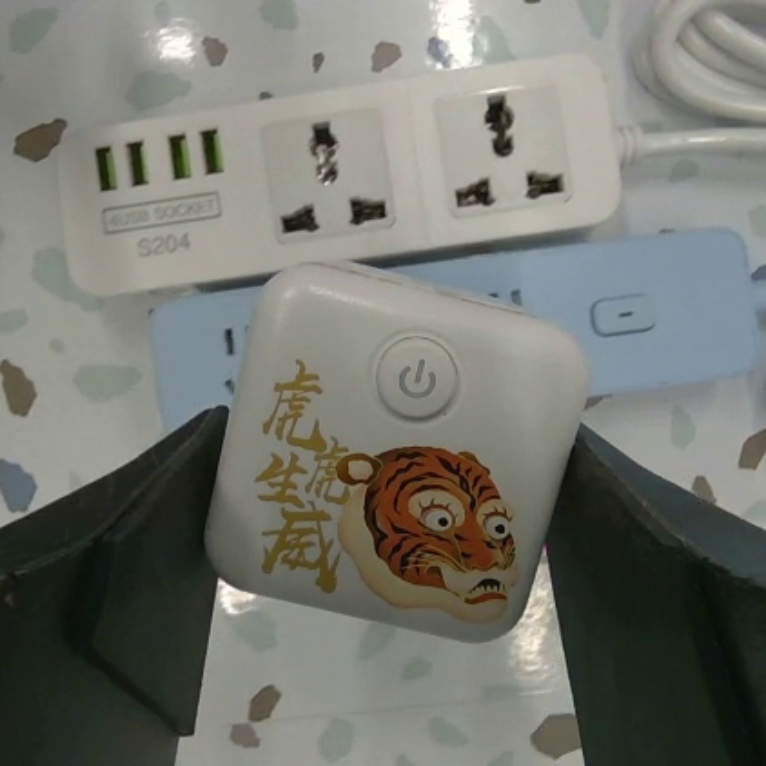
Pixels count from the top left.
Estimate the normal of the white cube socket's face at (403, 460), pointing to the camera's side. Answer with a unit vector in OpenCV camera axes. [-0.03, 0.19, -0.98]
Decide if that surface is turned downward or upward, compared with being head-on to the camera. down
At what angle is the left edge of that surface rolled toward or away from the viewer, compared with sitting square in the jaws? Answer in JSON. {"direction": "away", "degrees": 1}
